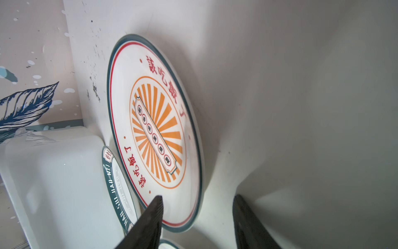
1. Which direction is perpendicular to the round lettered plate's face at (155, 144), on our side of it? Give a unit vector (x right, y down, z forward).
(-0.68, 0.22, -0.70)
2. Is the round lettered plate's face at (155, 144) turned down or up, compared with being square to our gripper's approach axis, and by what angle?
10 deg up.
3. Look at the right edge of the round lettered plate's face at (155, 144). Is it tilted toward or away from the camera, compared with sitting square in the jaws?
Toward the camera.
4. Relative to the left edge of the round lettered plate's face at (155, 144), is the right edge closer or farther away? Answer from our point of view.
Closer.
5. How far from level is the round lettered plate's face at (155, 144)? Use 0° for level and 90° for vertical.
1 deg.
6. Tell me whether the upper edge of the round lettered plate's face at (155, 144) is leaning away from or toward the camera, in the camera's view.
Toward the camera.
